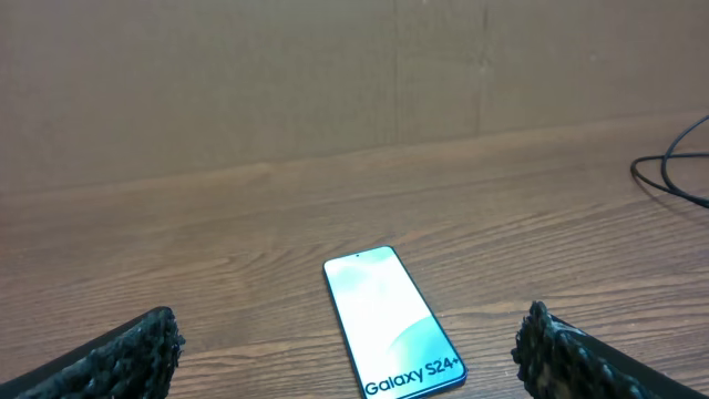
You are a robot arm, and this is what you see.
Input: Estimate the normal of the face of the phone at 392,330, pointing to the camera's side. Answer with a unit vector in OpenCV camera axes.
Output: [-0.11, -0.84, -0.53]
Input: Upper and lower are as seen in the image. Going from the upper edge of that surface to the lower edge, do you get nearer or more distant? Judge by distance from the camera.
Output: Nearer.
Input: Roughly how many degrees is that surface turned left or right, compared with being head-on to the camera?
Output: Left by 3°.
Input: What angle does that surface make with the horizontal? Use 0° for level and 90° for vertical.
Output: 2°.
